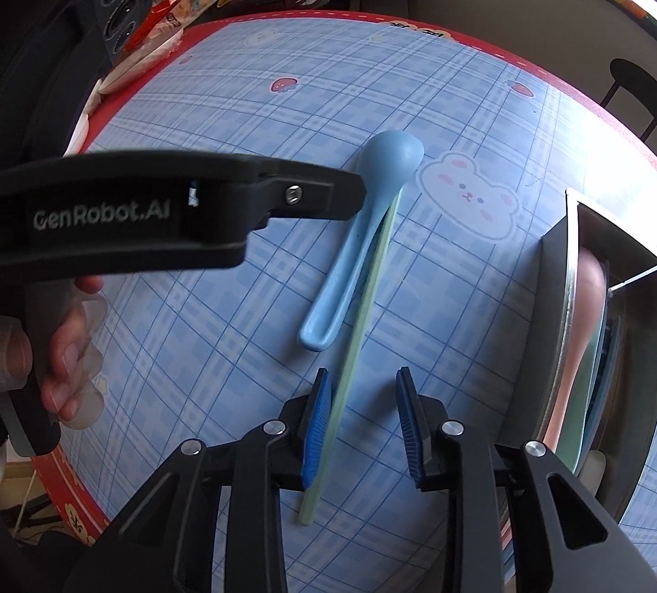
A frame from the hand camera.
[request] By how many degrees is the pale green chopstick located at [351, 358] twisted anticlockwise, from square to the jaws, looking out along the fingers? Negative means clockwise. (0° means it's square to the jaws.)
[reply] -16
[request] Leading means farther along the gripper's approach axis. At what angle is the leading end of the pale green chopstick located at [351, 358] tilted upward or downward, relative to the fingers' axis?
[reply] 64 degrees up.
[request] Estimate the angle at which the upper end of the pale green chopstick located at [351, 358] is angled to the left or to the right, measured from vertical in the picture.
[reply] 15 degrees right.
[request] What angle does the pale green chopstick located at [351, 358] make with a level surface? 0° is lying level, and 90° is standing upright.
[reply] 1 degree.
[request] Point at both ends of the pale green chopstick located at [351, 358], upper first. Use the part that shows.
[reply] [396, 188] and [306, 526]
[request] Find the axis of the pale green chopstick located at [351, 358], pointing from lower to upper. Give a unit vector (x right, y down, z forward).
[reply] (0.28, -0.94, 0.18)
